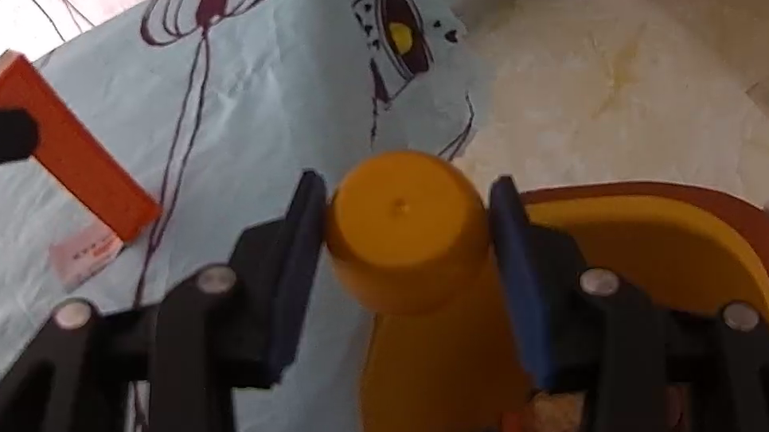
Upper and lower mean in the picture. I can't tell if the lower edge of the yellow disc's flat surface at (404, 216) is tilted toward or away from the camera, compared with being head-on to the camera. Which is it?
toward the camera

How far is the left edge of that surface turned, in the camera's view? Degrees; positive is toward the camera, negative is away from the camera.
-7

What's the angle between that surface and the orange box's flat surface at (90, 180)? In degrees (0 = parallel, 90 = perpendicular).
73°

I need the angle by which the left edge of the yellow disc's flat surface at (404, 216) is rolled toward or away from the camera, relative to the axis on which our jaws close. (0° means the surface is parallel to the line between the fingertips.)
away from the camera by 7°

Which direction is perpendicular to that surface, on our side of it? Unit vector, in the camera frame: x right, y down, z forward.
(-0.16, -0.31, -0.94)

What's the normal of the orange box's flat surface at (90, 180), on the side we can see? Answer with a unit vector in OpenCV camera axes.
(0.67, 0.47, -0.57)

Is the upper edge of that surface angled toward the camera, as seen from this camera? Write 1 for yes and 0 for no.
1

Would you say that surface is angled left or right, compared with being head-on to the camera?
right

